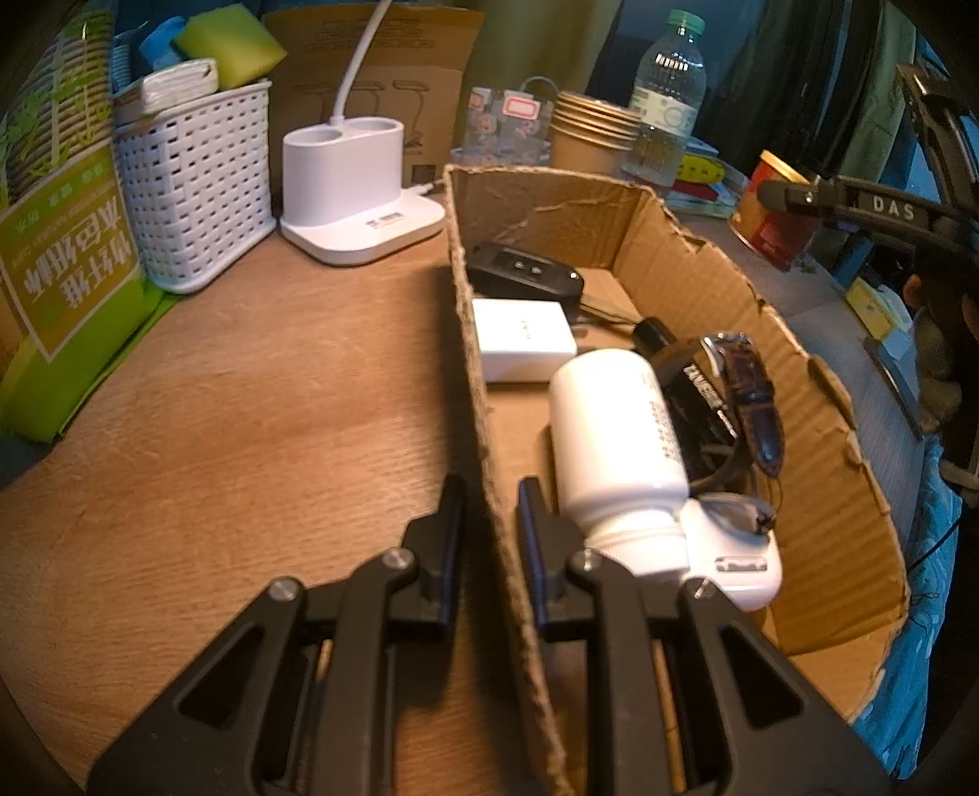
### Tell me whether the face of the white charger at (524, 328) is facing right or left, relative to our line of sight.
right

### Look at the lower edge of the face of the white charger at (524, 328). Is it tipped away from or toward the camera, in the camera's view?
toward

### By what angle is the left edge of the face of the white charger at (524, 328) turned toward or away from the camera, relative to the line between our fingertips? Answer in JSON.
{"direction": "toward", "degrees": 7}

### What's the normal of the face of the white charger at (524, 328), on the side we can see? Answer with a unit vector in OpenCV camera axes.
(0.14, -0.60, -0.79)

